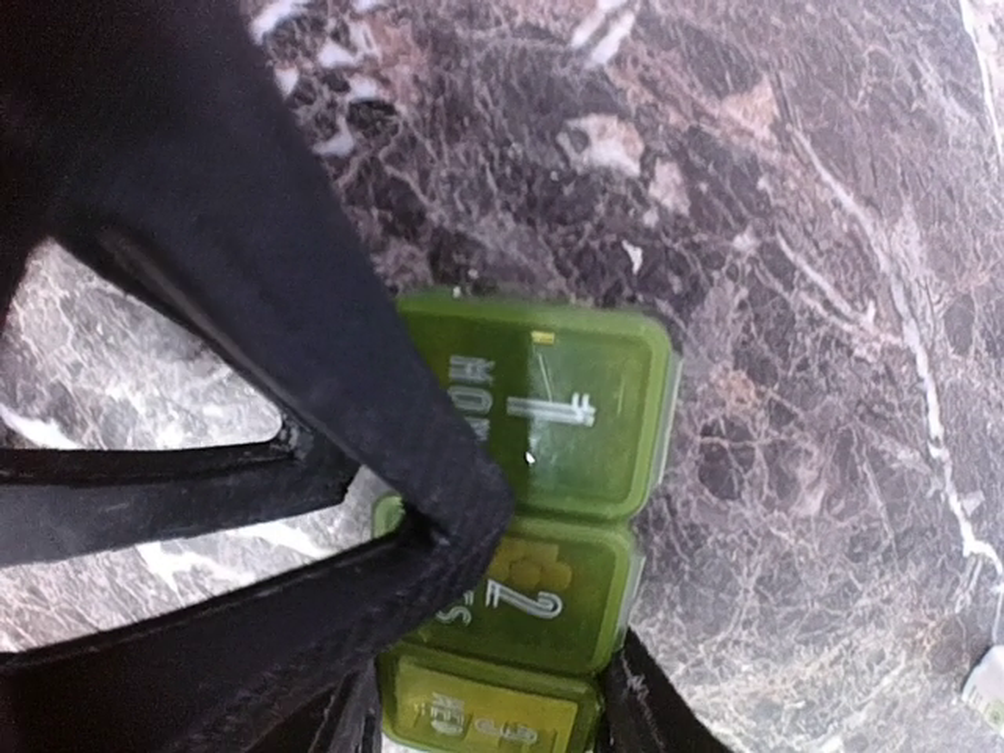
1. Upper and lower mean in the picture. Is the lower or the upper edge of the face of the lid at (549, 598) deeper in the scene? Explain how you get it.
Normal (right, down, forward): (-0.21, 0.15, -0.97)
Result: The lower edge
